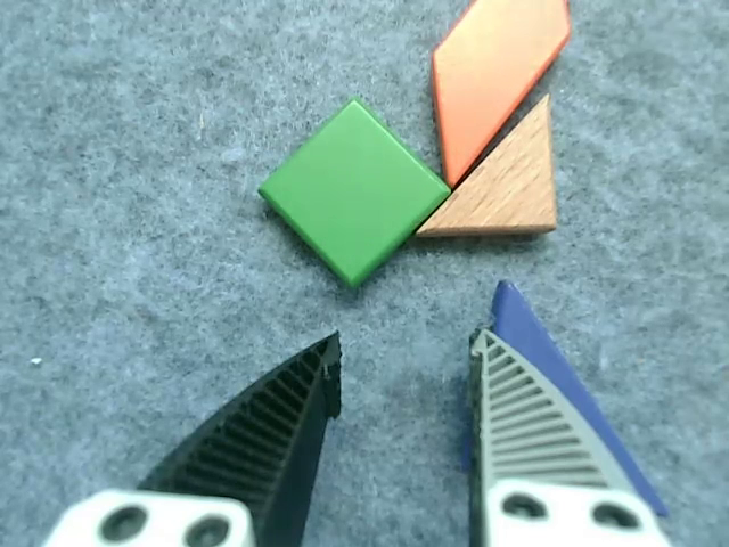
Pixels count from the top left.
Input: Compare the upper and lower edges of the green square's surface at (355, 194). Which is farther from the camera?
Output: upper
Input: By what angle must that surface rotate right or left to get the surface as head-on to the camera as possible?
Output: turn it 3 degrees right
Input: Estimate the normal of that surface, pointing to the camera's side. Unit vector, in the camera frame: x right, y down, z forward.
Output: x=-0.04, y=-0.10, z=-0.99
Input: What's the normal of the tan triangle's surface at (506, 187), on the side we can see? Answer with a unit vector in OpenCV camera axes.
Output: x=-0.03, y=-0.11, z=-0.99
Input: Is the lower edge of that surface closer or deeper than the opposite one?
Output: closer
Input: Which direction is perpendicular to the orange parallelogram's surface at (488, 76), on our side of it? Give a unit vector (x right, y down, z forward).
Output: x=-0.06, y=-0.06, z=-1.00
